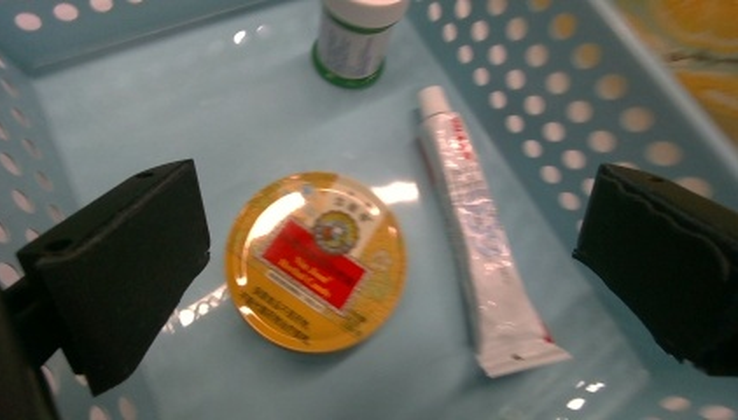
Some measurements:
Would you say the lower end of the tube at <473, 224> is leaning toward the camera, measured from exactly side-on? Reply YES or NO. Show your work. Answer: Ends: lower <523, 371>; upper <425, 88>
Axis, upper to lower (right, down, forward): (0.26, 0.93, -0.24)
Result: YES
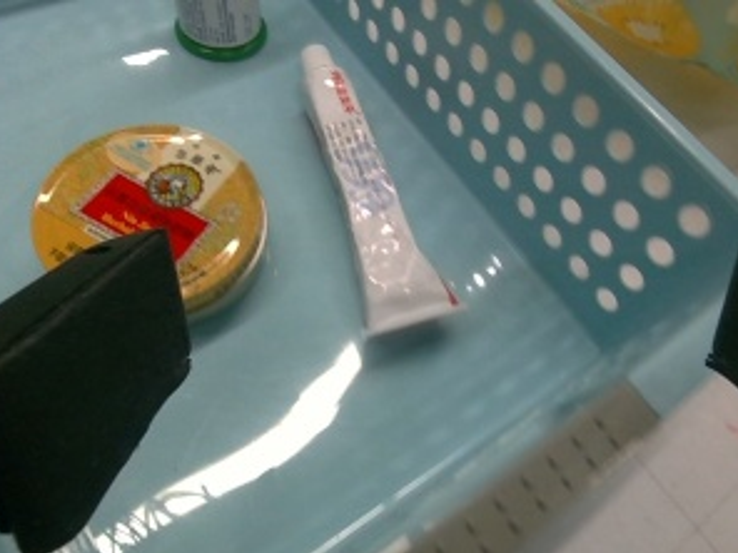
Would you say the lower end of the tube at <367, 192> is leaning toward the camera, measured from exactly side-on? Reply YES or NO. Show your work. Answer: Ends: lower <418, 325>; upper <311, 44>
Axis, upper to lower (right, down, forward): (0.31, 0.87, -0.38)
Result: YES
